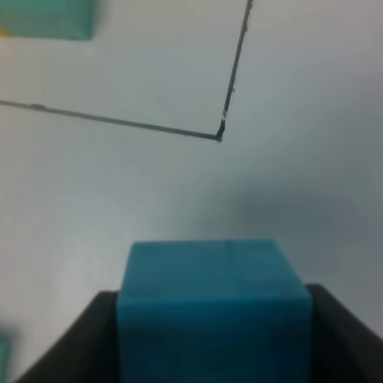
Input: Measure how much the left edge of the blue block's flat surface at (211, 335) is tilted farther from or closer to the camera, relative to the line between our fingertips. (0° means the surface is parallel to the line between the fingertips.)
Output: closer to the camera by 3 degrees
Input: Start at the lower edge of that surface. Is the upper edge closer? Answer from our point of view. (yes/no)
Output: yes
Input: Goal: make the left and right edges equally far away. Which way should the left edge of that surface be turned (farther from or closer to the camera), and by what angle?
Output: turn it farther from the camera by 8 degrees
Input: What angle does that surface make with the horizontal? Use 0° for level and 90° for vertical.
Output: 17 degrees
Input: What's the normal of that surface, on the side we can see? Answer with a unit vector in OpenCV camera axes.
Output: [0.09, 0.18, -0.98]
